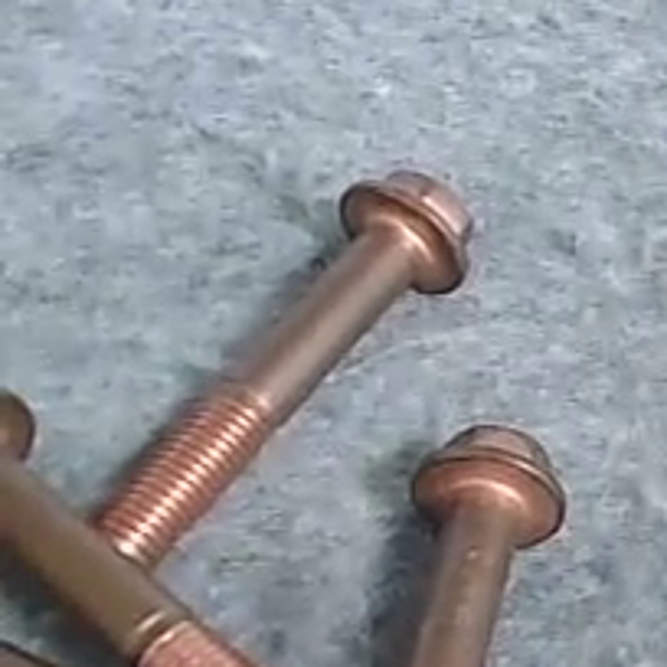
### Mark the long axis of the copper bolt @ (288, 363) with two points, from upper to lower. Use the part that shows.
(450, 189) and (116, 548)

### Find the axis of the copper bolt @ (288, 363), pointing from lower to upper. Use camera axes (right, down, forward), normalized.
(0.57, -0.67, 0.47)

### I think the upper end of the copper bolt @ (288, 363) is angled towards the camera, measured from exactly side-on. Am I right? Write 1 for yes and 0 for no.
0

